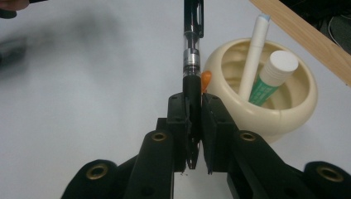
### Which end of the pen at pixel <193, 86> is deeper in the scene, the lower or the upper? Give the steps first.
Ends: upper <191, 0>; lower <194, 168>
Axis, lower to upper (right, down, forward): [0.02, -0.95, 0.32]
Result: Upper.

